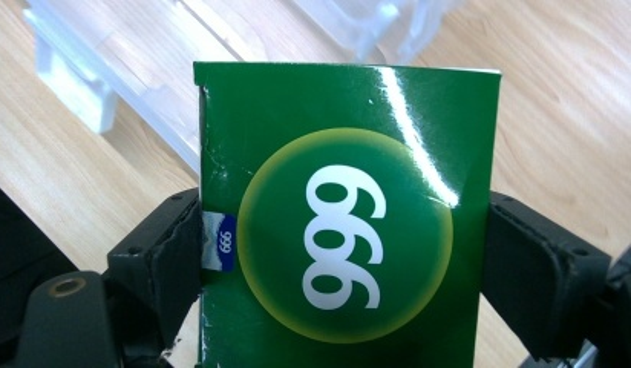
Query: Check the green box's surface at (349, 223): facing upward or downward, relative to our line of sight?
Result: Down.
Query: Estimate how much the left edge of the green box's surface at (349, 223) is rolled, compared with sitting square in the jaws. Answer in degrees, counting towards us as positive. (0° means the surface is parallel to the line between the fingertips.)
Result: -2
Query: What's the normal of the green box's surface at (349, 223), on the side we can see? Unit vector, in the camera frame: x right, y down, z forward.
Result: x=0.00, y=0.11, z=-0.99
